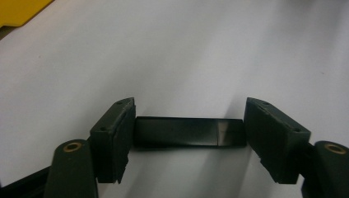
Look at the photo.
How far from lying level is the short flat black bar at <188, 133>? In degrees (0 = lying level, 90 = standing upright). 2°.
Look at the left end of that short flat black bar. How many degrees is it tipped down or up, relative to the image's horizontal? 2° up.
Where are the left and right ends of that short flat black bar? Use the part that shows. <133, 131> and <245, 134>
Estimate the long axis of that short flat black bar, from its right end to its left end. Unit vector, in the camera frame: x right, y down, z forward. (-1.00, -0.03, -0.01)
